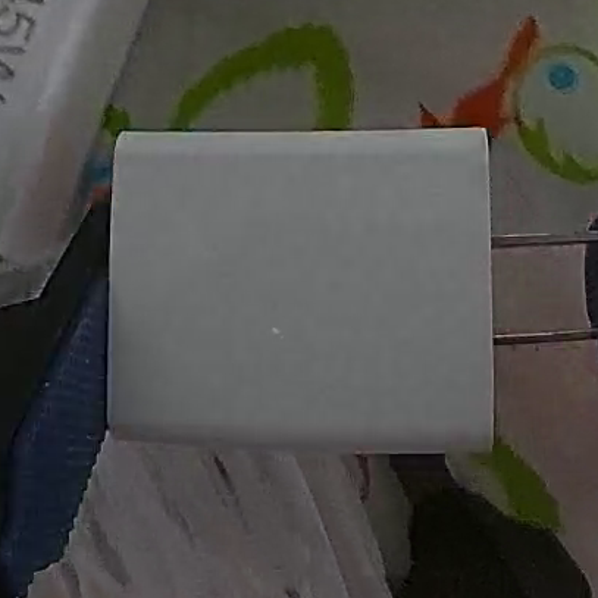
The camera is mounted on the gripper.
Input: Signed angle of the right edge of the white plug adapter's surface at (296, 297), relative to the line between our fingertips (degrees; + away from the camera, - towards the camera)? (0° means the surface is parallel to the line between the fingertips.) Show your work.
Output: Normal (right, down, forward): (-0.11, -0.03, -0.99)
Line between the fingertips: (1.00, 0.01, -0.07)
Result: -2
